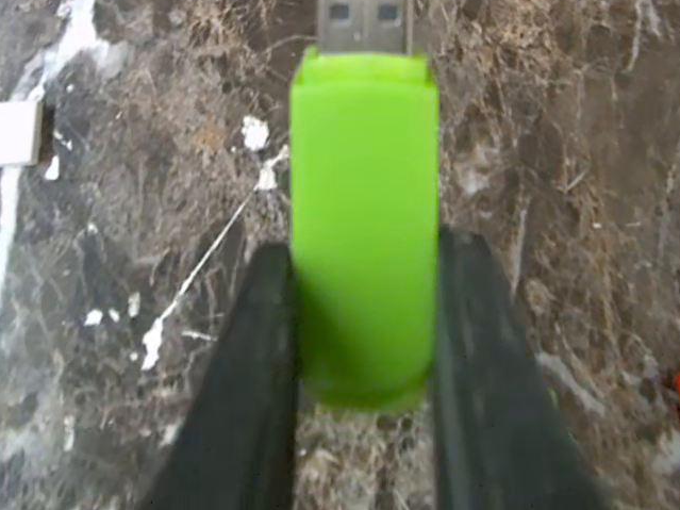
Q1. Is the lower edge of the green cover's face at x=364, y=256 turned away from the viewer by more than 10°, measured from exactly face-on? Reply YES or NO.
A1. YES

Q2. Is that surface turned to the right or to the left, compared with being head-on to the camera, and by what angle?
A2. To the left by 3°.

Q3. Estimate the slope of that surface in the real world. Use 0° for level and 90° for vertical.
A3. 32°.

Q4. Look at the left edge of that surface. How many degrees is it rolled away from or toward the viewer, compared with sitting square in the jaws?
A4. Away from the viewer by 2°.

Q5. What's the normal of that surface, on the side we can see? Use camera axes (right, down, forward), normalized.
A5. [-0.07, 0.54, -0.84]

